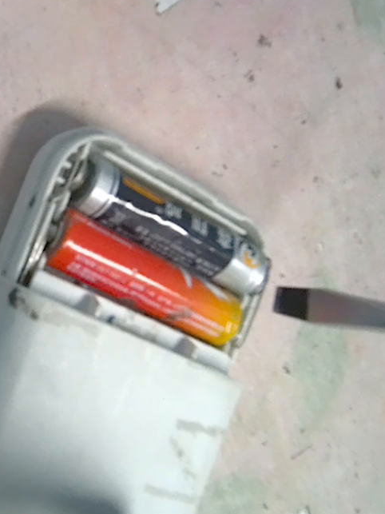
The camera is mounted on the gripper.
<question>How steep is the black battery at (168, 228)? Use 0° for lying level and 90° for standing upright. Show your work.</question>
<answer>Ends: right (266, 281); left (79, 180)
Axis, left to right (right, down, forward): (0.71, 0.37, 0.59)
Up: (0.62, 0.13, -0.77)
Result: 2 deg.</answer>
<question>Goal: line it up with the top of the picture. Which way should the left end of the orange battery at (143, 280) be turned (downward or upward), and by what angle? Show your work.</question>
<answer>Ends: left (56, 236); right (239, 329)
Result: Turn it down by 27 deg.</answer>
